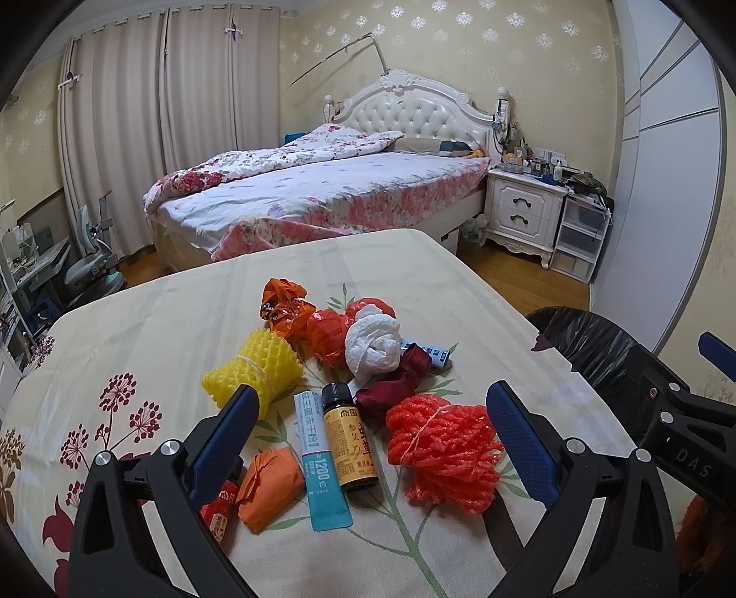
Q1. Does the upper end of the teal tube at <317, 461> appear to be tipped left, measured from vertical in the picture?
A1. yes

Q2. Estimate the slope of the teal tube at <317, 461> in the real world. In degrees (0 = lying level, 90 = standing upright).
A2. 12 degrees

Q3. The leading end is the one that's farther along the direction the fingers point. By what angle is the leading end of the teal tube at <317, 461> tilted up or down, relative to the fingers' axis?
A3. 32 degrees up

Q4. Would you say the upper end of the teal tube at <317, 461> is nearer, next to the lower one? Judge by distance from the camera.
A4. no

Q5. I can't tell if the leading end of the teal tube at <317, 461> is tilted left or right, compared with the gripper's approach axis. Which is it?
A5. left

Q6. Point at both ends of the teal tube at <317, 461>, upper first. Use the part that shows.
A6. <307, 391> and <331, 530>

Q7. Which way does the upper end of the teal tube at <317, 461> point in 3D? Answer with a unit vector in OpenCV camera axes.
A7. x=-0.22, y=-0.70, z=0.68

